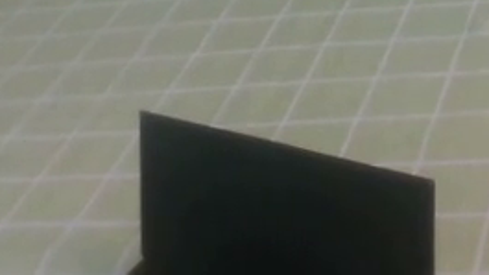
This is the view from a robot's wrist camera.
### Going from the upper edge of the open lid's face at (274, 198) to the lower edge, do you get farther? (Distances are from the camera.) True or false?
true

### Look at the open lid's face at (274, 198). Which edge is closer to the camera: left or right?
the right edge

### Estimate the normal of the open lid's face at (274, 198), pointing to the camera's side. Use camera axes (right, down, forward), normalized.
x=-0.66, y=0.21, z=-0.72

